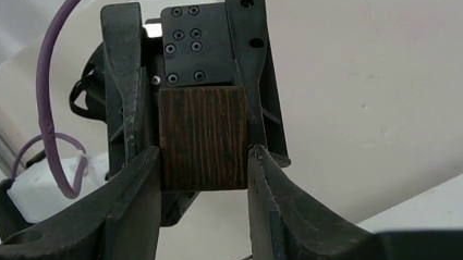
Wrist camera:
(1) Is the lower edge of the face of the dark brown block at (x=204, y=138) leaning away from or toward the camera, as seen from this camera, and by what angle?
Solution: 1 degree toward
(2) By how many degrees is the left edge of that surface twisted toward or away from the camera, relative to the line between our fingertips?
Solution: 0 degrees
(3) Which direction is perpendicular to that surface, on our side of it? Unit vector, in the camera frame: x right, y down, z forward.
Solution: (0.01, -0.04, -1.00)
